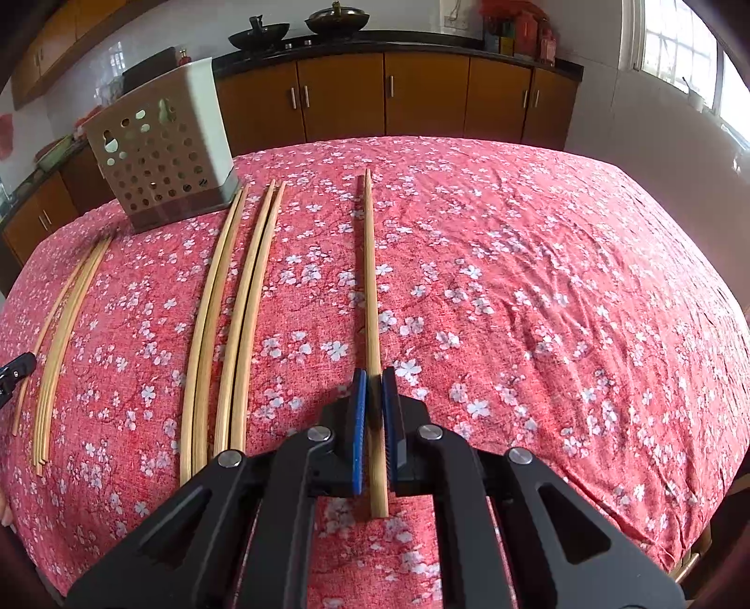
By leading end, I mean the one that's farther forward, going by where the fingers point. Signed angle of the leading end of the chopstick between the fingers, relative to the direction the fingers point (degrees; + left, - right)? 2
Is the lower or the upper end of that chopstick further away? upper
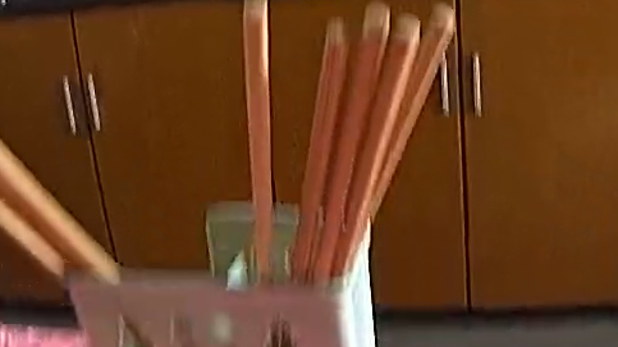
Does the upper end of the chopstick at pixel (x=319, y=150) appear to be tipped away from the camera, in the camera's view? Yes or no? no
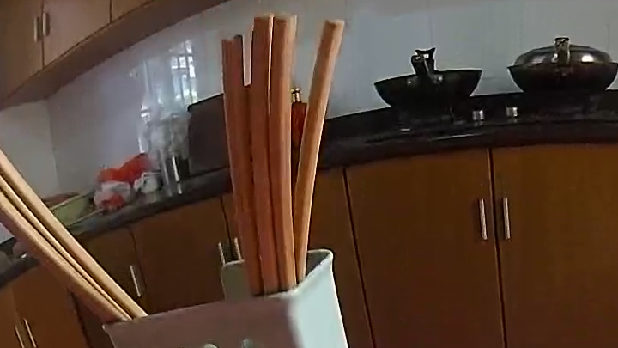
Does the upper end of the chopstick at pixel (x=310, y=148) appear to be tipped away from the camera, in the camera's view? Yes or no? no
